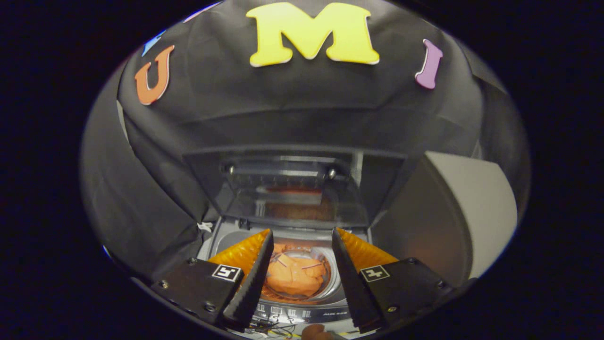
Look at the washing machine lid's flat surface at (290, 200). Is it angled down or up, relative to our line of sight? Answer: down
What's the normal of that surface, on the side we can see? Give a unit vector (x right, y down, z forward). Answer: (-0.07, 0.62, -0.78)
